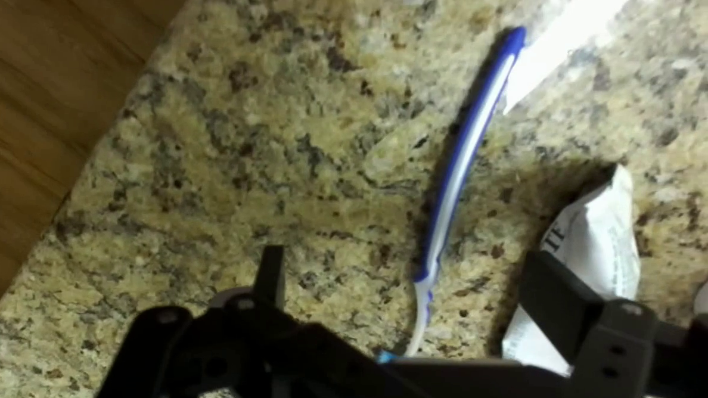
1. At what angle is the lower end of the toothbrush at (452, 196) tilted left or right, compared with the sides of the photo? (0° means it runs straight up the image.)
18° left
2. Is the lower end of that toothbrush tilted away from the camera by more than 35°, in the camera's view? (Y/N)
N
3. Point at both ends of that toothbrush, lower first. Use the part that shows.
(402, 354) and (507, 24)
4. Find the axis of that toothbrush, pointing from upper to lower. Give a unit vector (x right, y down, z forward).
[-0.19, 0.91, 0.37]
